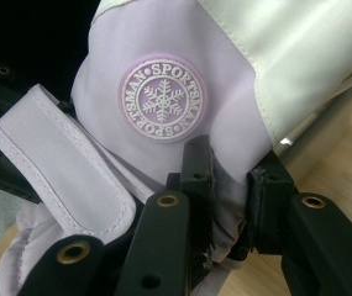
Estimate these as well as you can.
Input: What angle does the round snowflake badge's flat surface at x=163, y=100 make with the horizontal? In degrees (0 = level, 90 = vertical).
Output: 53°.
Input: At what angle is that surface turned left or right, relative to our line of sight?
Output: Left by 5°.
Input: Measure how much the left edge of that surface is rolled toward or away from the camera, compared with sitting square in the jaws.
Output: Toward by 2°.
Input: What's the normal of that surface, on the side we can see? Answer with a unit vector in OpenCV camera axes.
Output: (-0.04, 0.30, -0.95)
